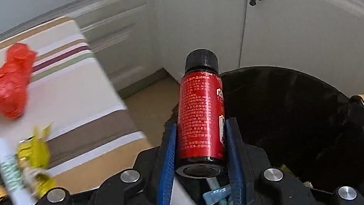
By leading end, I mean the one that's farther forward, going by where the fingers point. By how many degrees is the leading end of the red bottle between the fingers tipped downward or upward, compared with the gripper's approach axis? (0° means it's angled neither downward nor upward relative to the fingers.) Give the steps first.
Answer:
Ends: upper x=202, y=49; lower x=199, y=178
Axis, lower to upper (right, down, forward): (0.06, -0.84, 0.55)
Fingers: (0.06, -0.40, 0.92)
Result: 33 deg upward
